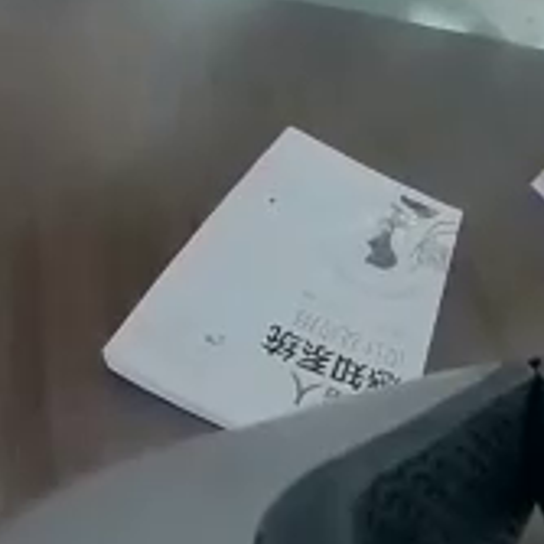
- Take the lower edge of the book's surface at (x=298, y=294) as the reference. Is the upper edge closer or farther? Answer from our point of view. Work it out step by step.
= Normal (right, down, forward): (0.14, -0.56, -0.82)
Result: farther
